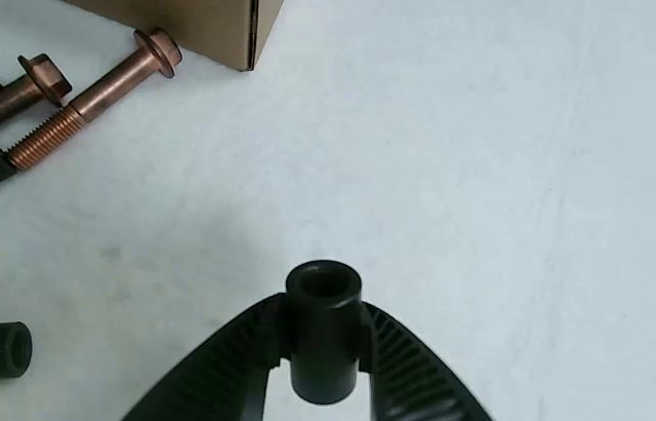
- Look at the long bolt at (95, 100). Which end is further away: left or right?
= the right end
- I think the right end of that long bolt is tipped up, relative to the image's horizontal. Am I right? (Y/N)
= Y
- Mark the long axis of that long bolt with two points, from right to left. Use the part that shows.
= (172, 38) and (13, 167)
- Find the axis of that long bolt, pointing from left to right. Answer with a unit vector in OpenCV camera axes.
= x=0.65, y=-0.69, z=0.32
